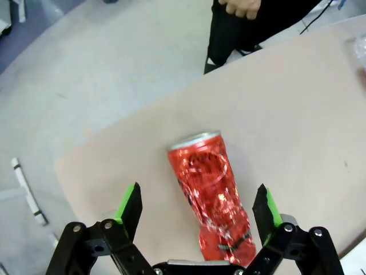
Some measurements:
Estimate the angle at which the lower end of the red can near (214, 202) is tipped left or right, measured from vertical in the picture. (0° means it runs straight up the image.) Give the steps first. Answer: Ends: lower (237, 268); upper (191, 136)
Result: Right by 19°.
